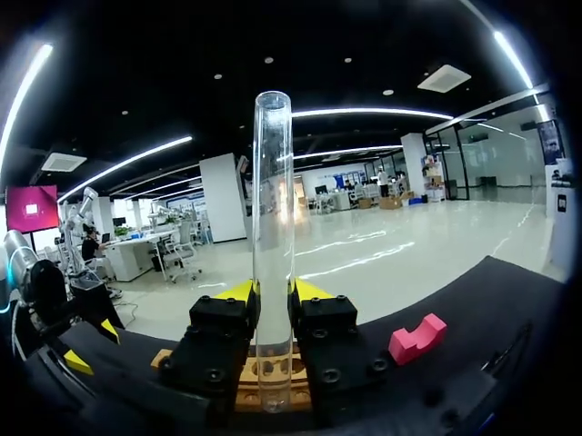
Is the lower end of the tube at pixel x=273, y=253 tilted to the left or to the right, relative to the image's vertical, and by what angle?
to the right by 1°
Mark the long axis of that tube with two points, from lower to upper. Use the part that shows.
x=276, y=411 and x=273, y=91
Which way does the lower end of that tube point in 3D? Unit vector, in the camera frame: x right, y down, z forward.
x=0.01, y=1.00, z=-0.07
